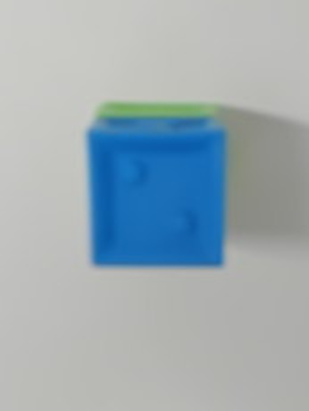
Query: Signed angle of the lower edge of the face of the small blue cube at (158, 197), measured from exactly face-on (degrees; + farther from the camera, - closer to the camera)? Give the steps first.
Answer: Normal (right, down, forward): (0.03, 0.14, -0.99)
Result: 7
